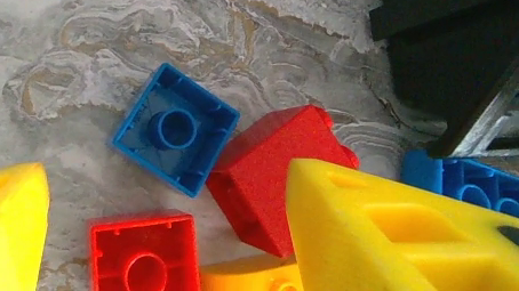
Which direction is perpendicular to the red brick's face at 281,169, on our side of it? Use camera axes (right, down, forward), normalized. [0.43, -0.04, -0.90]
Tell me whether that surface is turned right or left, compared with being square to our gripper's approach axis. right
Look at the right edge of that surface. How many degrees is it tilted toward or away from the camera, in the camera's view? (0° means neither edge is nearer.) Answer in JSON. {"direction": "away", "degrees": 28}
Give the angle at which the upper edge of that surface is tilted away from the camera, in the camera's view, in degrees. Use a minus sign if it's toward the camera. 0
